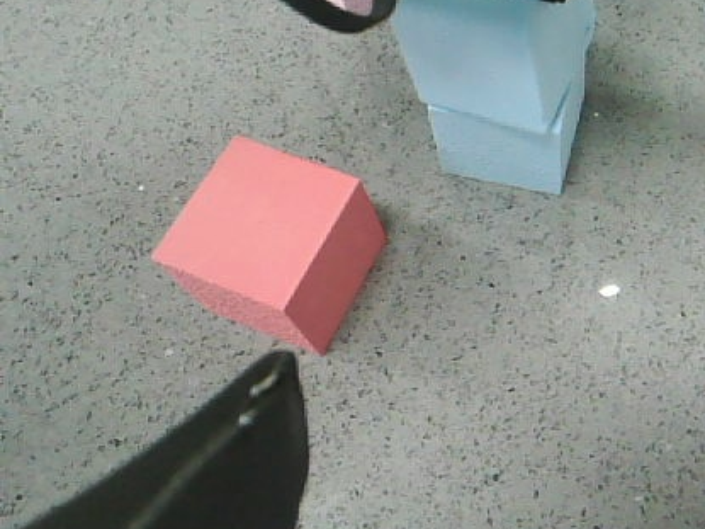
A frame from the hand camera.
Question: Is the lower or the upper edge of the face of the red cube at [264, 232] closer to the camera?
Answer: the lower edge

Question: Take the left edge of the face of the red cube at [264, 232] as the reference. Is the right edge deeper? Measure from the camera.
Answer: no

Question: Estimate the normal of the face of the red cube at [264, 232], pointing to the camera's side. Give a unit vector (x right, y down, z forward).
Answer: (-0.22, -0.38, -0.90)

